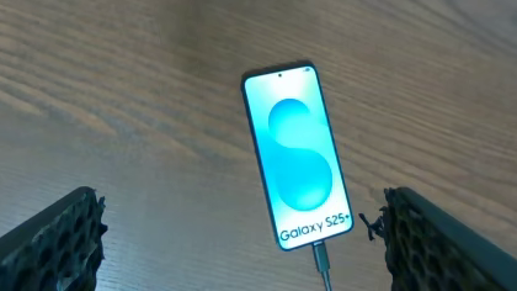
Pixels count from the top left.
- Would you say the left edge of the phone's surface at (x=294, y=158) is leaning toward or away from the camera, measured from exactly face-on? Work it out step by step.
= Normal (right, down, forward): x=0.25, y=0.00, z=-0.97
Result: toward
